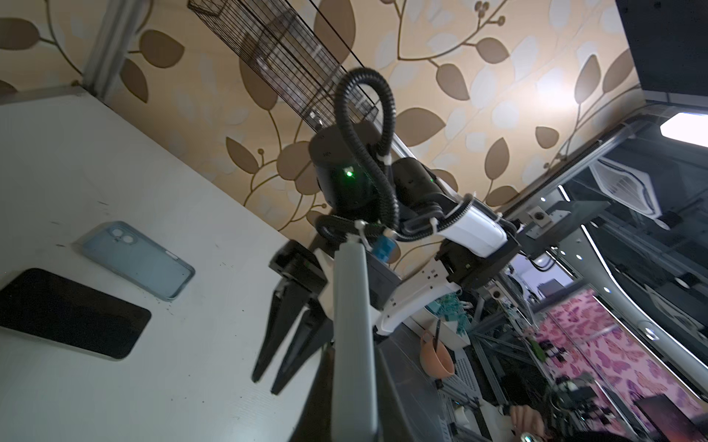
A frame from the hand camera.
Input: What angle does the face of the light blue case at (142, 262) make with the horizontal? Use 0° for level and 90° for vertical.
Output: 1 degree.
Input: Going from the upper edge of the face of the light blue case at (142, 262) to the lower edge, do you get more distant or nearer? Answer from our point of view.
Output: Nearer.
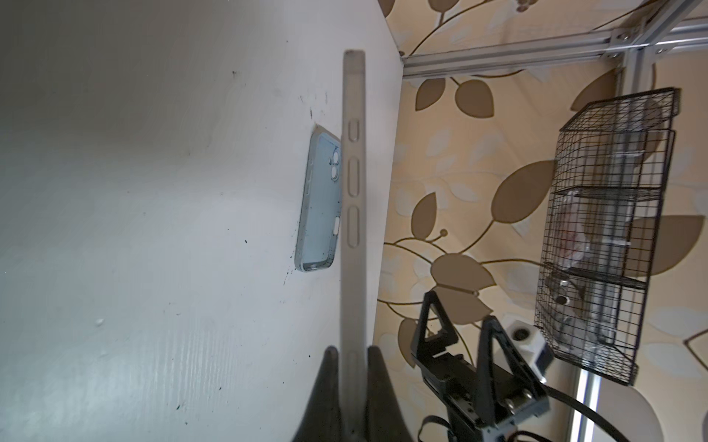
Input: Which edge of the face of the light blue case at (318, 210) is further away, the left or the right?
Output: Right.
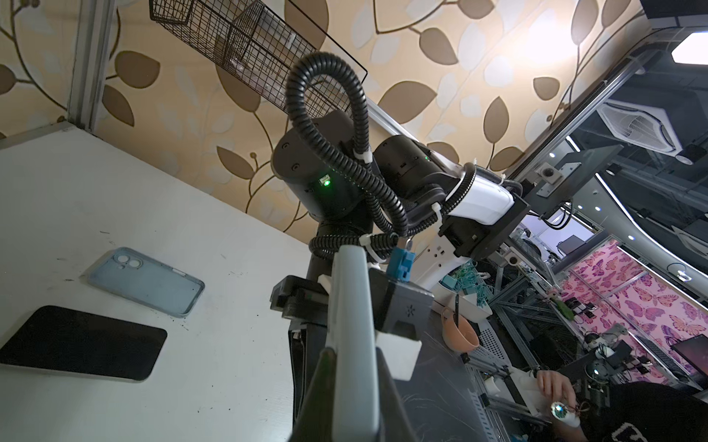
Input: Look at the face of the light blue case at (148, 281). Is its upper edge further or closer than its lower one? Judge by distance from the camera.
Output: Further.
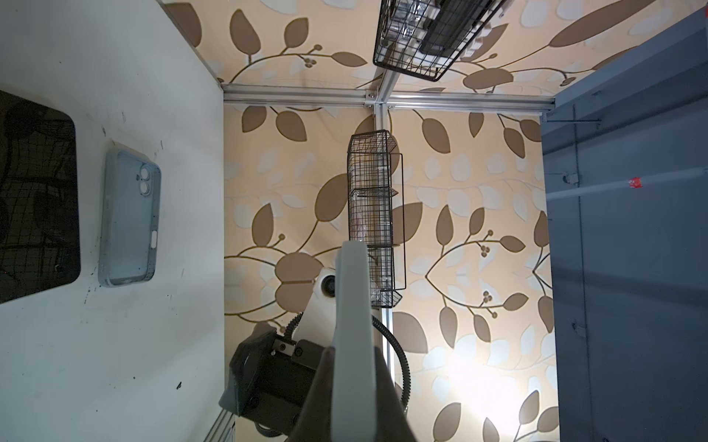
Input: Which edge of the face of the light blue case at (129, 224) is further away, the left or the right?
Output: Right.
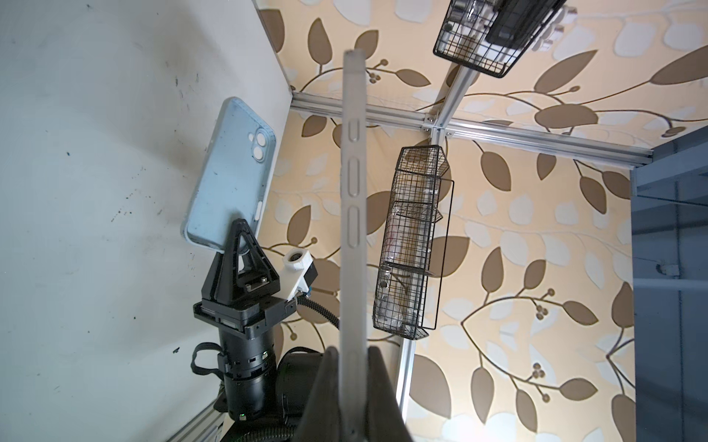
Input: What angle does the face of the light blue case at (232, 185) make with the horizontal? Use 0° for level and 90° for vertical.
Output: 27 degrees.
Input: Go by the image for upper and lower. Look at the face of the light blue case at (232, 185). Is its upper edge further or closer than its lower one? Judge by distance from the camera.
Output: Further.
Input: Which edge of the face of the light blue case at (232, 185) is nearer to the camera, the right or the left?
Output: Left.
